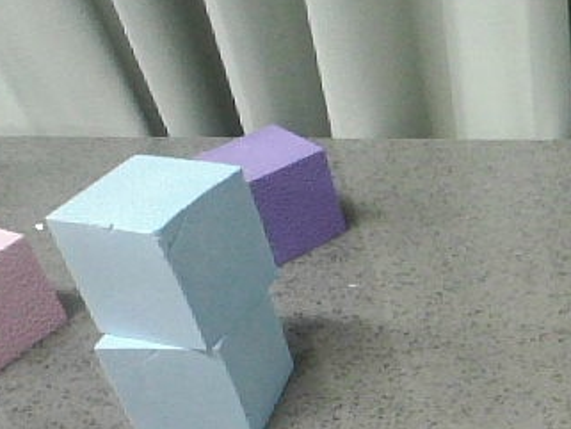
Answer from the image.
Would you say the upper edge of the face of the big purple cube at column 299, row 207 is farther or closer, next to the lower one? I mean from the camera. closer
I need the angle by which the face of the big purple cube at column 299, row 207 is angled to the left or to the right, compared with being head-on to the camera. 34 degrees right
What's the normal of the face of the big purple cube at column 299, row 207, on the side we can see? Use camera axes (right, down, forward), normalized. x=0.53, y=0.28, z=-0.80
